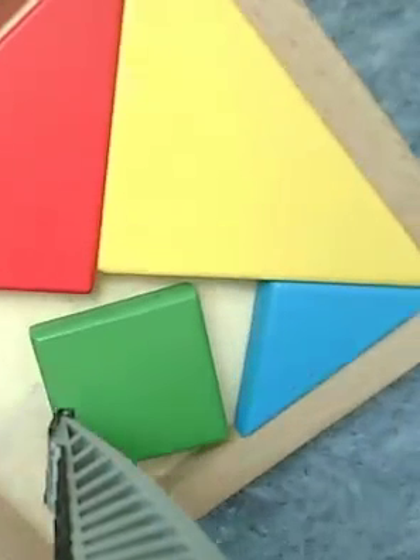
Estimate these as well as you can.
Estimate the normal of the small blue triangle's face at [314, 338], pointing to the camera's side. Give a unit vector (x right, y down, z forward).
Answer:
x=0.28, y=0.22, z=-0.93
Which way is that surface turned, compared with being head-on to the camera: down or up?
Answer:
down
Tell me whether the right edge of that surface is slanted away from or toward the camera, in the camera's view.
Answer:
away
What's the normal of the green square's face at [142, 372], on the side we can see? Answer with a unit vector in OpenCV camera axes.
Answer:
x=0.28, y=0.22, z=-0.93
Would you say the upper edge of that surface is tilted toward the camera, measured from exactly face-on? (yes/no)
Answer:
yes
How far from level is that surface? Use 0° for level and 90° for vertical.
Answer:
1 degree
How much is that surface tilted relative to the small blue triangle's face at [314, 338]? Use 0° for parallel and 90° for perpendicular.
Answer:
0 degrees
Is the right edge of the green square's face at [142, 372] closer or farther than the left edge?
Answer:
farther
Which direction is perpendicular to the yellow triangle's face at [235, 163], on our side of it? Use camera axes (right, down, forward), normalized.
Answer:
x=0.29, y=0.20, z=-0.93
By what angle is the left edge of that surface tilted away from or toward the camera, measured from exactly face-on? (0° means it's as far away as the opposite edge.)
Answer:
19 degrees toward
